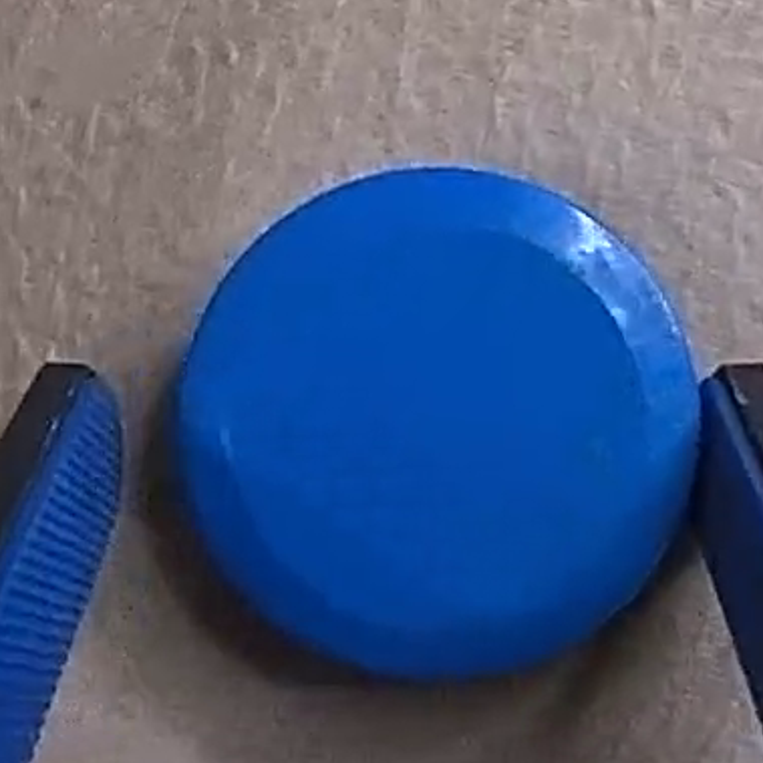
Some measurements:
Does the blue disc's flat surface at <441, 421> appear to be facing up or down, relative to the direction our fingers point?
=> up
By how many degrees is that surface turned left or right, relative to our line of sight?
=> 2° left
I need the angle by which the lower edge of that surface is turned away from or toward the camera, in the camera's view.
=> 4° away
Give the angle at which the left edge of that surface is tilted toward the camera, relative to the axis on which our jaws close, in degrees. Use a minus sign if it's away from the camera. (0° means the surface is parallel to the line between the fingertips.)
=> -5
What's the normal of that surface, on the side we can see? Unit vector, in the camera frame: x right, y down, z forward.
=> [-0.09, 0.04, -1.00]
